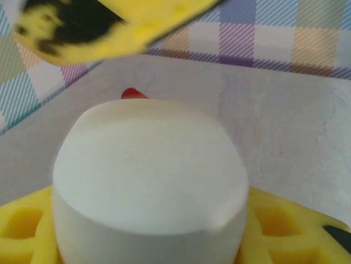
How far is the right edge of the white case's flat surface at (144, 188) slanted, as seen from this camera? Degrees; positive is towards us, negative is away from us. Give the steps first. Normal (right, down, forward): (0.06, -0.74, -0.67)
Result: 0
